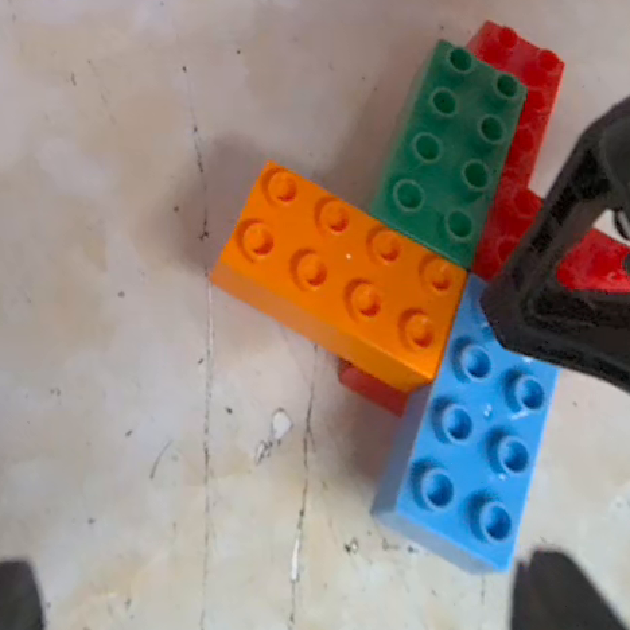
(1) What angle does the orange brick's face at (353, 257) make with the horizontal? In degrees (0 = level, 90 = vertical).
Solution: 3°
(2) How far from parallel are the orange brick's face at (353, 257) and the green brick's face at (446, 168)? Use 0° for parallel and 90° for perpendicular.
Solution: 4°
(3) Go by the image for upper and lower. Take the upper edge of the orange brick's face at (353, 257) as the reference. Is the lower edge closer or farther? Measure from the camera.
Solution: closer
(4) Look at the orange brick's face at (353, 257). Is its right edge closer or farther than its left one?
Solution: farther
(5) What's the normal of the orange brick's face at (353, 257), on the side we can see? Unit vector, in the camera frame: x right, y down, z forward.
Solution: x=0.25, y=-0.24, z=-0.94
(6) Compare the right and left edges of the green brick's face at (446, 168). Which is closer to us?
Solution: left
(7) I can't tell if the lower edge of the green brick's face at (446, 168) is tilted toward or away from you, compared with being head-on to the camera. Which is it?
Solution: toward
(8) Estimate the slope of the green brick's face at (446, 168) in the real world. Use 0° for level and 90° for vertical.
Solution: 5°
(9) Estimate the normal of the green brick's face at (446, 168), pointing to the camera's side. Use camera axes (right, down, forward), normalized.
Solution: x=0.20, y=-0.29, z=-0.94
